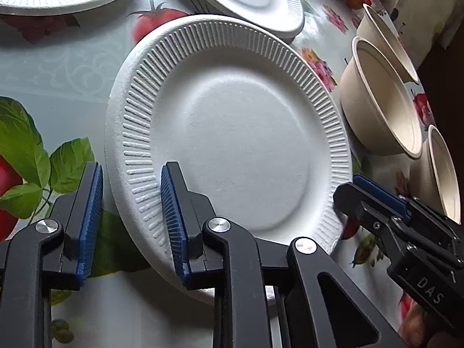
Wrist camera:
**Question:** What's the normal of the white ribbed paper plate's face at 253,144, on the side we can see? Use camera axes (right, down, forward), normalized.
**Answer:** x=0.55, y=-0.22, z=-0.80

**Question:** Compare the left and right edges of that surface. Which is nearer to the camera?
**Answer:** left

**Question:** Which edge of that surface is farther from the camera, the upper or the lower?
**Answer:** upper

